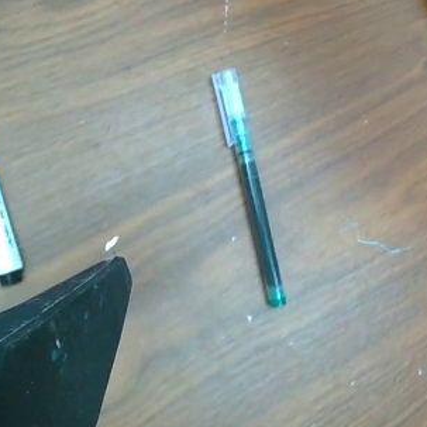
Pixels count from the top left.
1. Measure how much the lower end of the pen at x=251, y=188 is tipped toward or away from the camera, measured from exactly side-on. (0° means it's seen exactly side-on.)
toward the camera by 2°
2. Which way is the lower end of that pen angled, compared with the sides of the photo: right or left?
right
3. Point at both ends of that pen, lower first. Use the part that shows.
x=279, y=306 and x=223, y=70
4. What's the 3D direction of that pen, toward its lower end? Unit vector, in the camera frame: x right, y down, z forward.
x=0.23, y=0.97, z=-0.01
